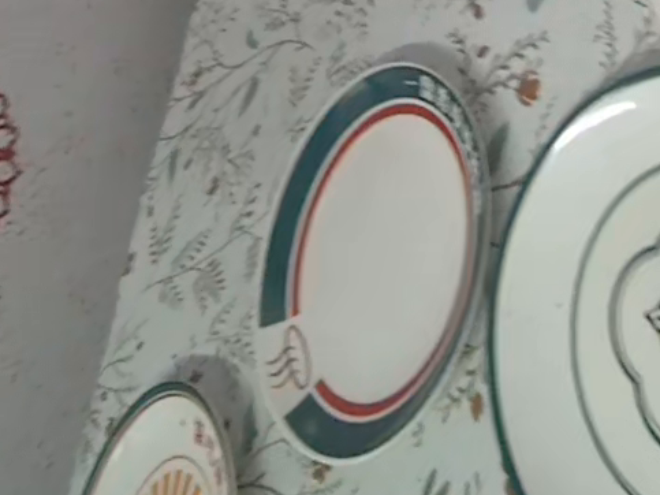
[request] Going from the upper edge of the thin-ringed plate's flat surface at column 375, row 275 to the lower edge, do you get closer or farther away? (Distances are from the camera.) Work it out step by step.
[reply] Normal (right, down, forward): (-0.75, -0.23, -0.62)
Result: Closer.
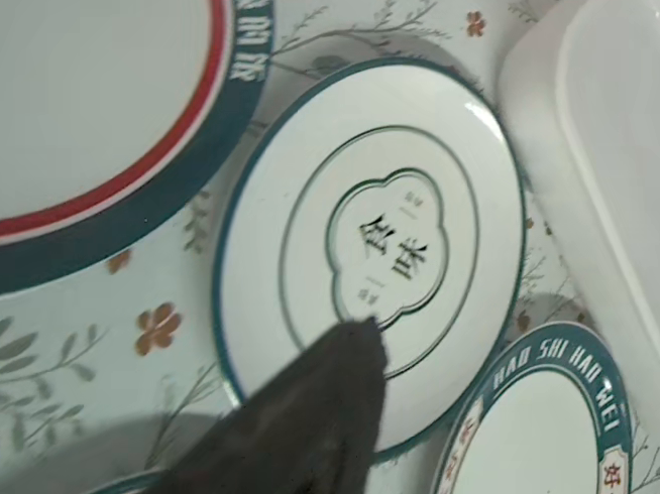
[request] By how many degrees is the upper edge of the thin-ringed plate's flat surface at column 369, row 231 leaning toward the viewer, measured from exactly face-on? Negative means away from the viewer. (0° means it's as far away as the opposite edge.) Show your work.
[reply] Normal (right, down, forward): (0.56, 0.02, -0.83)
Result: 1
